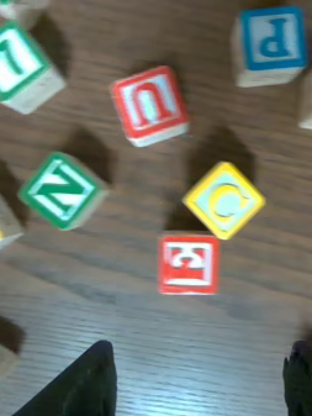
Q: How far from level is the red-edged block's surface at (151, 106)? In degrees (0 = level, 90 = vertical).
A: 1°
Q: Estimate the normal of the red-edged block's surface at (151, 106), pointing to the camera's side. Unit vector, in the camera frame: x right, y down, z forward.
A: (-0.04, 0.03, -1.00)
